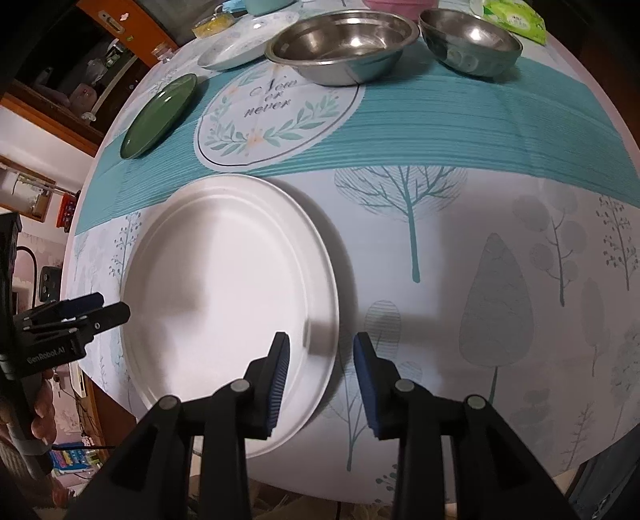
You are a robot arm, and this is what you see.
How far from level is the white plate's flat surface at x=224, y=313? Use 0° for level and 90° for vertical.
3 degrees
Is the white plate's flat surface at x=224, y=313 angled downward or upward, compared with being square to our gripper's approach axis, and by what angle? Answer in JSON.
{"direction": "up", "degrees": 27}
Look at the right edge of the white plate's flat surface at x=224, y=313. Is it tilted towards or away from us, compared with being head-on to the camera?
towards
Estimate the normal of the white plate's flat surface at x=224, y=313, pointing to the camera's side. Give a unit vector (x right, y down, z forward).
x=-0.23, y=-0.27, z=-0.93
